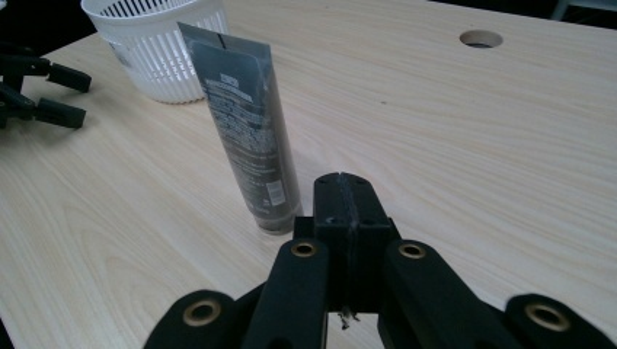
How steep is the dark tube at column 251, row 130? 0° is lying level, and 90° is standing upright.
83°

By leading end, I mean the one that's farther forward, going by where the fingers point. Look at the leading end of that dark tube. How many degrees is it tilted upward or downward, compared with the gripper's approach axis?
67° down

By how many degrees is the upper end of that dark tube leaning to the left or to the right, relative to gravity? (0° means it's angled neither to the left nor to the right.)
1° right

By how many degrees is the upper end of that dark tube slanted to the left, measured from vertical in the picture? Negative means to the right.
17

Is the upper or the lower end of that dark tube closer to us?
upper

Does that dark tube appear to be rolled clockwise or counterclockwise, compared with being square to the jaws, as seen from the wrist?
CCW

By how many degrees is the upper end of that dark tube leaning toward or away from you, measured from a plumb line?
7° away

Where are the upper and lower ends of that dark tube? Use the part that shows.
column 216, row 12 and column 283, row 233

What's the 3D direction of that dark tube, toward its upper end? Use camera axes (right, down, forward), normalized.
(-0.14, -0.74, -0.66)

